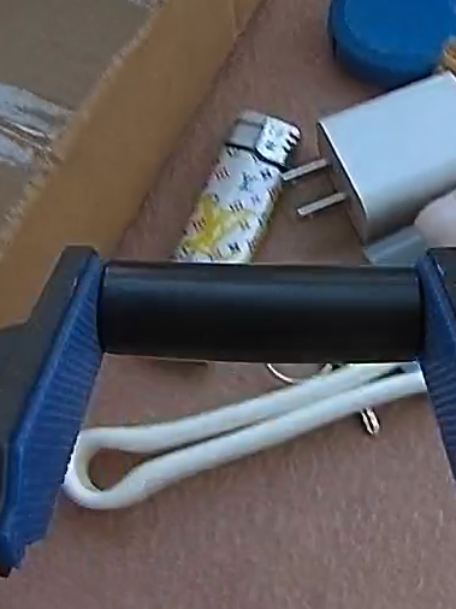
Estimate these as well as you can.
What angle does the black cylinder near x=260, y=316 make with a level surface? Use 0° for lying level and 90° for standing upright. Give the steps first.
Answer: Ends: right x=422, y=316; left x=99, y=308
Axis, left to right (right, down, forward): [1.00, 0.03, -0.09]
Up: [-0.12, -0.31, -0.94]
Result: 3 deg
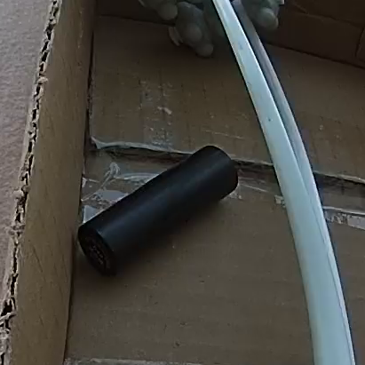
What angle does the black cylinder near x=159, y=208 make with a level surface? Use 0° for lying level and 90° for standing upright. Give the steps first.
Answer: Ends: right x=233, y=158; left x=85, y=259
Axis, left to right (right, down, forward): [0.67, -0.45, 0.59]
Up: [0.23, -0.61, -0.76]
Result: 1 deg
